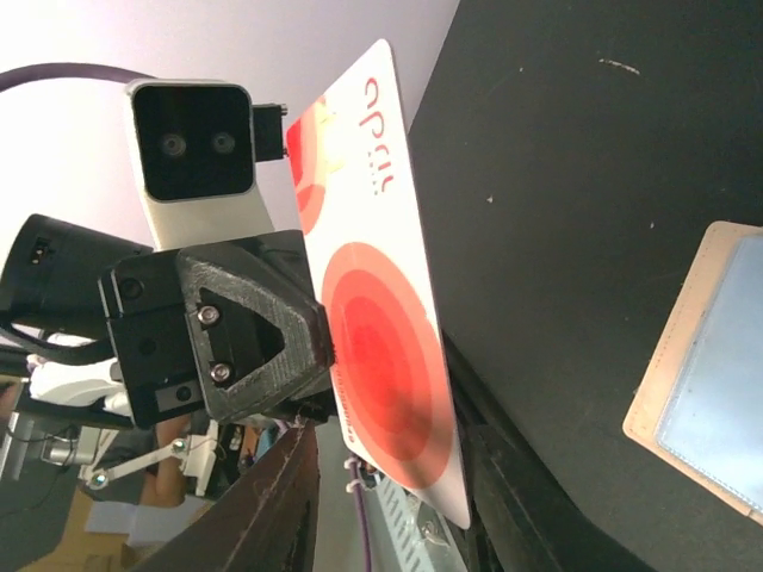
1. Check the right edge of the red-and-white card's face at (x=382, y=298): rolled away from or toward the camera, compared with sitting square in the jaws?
toward
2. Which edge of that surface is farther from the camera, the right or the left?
left
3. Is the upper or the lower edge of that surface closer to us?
upper
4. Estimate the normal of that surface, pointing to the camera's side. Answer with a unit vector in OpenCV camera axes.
(-0.82, 0.22, -0.53)
